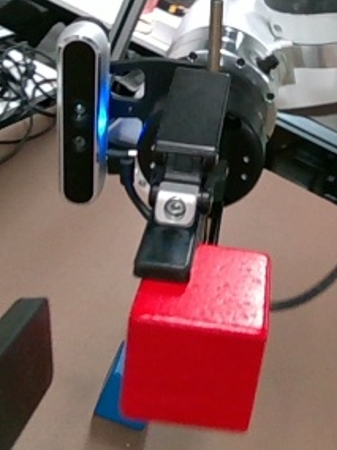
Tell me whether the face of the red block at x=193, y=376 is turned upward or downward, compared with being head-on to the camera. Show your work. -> Normal (right, down, forward): [-0.17, 0.53, -0.83]
Result: Down
